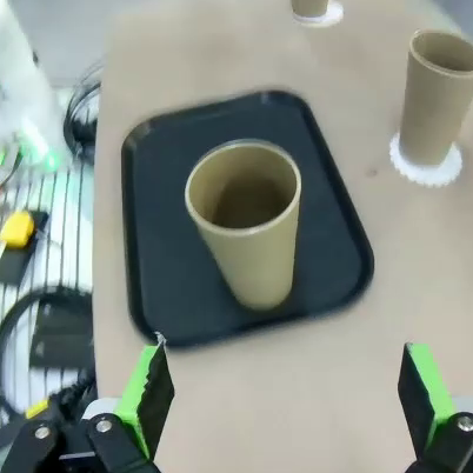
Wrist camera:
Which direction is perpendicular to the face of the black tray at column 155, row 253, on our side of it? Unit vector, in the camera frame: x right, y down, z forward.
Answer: (-0.14, -0.52, -0.84)
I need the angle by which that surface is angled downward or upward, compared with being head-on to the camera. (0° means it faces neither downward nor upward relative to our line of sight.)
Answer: 30° upward
